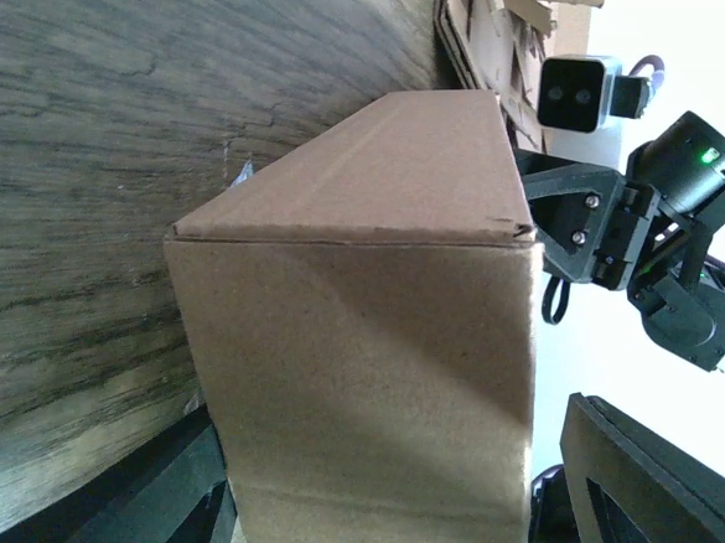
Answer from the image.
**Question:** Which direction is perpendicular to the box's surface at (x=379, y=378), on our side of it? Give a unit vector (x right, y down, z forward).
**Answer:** x=-0.20, y=0.44, z=-0.88

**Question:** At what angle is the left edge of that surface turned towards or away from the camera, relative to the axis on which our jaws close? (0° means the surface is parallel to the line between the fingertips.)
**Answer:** away from the camera by 7 deg

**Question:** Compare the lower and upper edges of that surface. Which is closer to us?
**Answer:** the upper edge

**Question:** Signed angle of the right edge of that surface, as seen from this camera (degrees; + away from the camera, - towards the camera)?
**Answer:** -12

